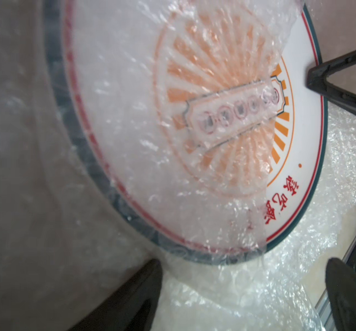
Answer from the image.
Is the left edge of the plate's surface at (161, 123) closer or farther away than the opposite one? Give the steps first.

Normal (right, down, forward): (0.41, 0.07, -0.91)
Result: Closer.

